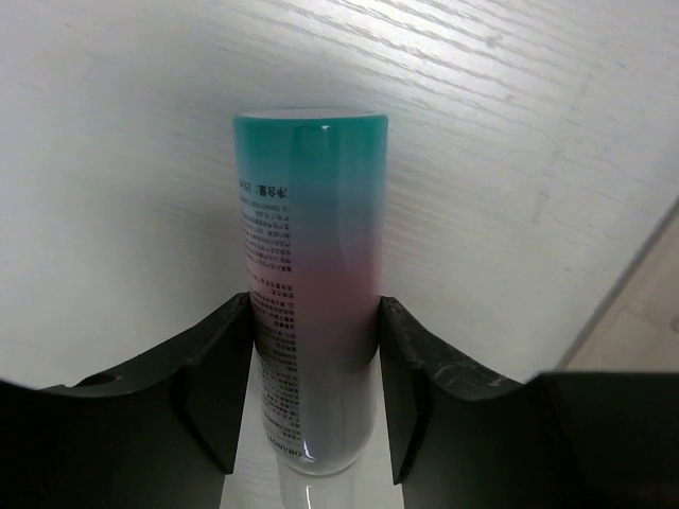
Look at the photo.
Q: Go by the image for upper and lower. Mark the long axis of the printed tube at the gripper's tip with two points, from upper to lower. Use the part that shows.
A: 305,109 and 324,474
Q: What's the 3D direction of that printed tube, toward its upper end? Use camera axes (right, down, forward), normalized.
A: (-0.02, -0.93, -0.37)
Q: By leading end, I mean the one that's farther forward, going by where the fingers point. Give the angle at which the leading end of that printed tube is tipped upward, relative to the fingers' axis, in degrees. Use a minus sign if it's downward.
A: 62
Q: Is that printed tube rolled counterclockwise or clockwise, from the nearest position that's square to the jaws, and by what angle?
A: counterclockwise by 2 deg
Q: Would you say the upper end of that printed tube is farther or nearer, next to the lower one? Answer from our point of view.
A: nearer
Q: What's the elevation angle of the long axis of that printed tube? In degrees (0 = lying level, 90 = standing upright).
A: 2 deg
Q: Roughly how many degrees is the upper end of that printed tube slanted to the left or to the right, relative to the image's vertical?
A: to the left by 3 deg
